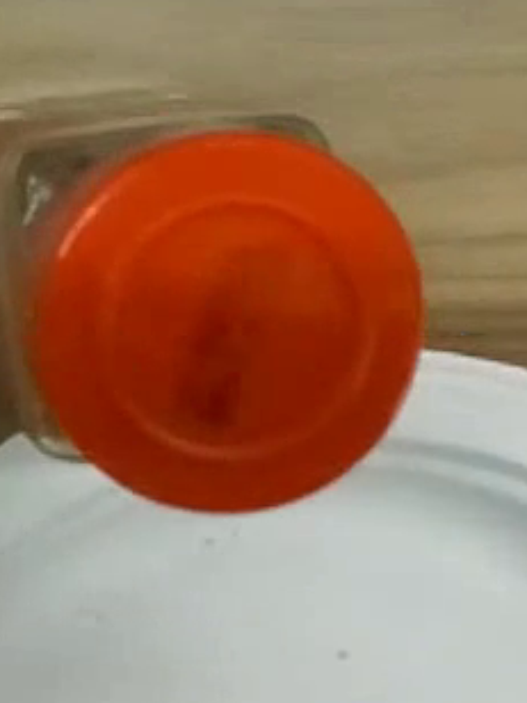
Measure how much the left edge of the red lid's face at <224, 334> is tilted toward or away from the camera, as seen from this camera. Toward the camera by 13°
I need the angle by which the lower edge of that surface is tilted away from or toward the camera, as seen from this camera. Away from the camera by 10°
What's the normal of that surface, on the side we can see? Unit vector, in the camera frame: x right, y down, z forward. x=0.25, y=0.18, z=-0.95
